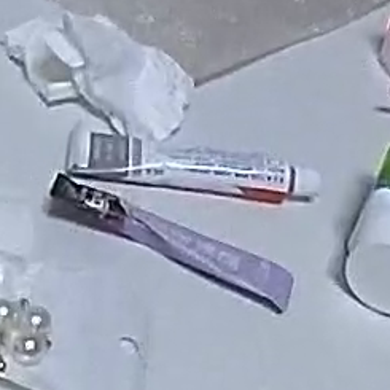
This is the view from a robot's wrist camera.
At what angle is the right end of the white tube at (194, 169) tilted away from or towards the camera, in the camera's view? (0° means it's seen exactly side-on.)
4 degrees away from the camera
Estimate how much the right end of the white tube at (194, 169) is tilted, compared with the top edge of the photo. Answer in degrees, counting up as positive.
-8
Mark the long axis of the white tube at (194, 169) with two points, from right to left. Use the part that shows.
(320, 188) and (68, 152)
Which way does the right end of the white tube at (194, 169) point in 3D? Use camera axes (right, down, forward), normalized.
(0.99, 0.13, 0.06)
